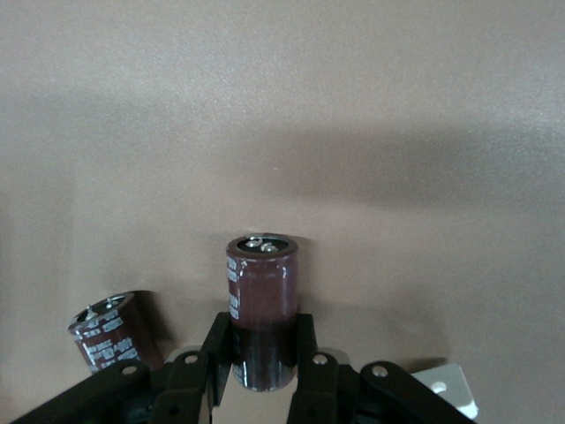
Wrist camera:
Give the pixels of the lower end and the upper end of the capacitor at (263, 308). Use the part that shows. (264, 391) and (263, 234)
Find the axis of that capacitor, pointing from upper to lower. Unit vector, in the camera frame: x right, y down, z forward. x=0.00, y=0.98, z=0.18
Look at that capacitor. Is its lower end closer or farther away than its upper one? farther away
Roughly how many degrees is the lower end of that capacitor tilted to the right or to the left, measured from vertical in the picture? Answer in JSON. {"direction": "right", "degrees": 1}
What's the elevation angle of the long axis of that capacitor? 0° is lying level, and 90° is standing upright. 4 degrees
